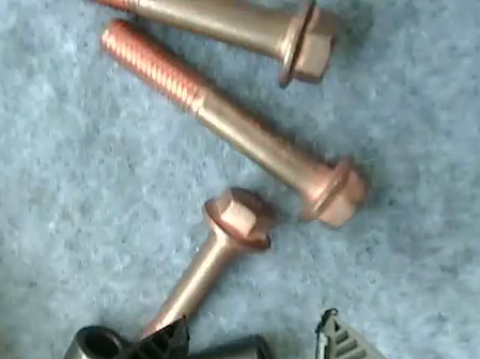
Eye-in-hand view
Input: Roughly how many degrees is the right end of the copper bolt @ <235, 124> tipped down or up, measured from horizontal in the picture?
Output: down by 36°
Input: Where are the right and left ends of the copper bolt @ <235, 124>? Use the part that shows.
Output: <354, 212> and <105, 29>
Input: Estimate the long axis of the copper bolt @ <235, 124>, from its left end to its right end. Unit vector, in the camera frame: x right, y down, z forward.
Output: (0.81, 0.59, -0.04)
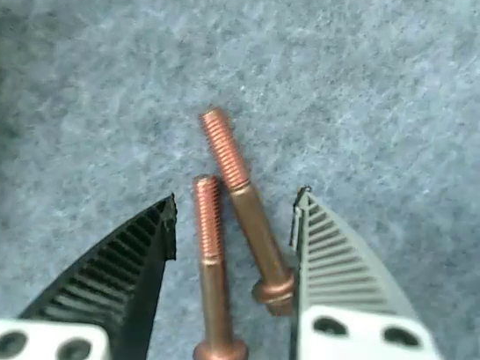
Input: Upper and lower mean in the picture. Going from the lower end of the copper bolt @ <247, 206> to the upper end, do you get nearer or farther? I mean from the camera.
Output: nearer
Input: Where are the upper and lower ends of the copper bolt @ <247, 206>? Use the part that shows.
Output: <211, 109> and <288, 314>
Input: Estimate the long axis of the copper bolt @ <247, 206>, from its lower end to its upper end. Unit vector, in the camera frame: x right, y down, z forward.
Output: (-0.34, -0.92, -0.17)
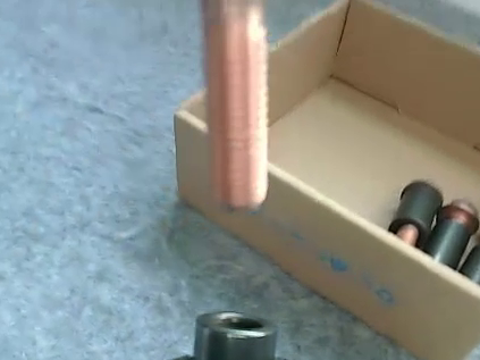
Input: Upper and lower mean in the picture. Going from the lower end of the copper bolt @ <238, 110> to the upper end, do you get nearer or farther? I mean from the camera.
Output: nearer
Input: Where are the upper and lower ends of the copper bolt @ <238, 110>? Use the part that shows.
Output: <234, 0> and <241, 208>
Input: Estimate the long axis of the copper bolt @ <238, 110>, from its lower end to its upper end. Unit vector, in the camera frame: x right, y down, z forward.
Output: (-0.03, -0.95, -0.31)
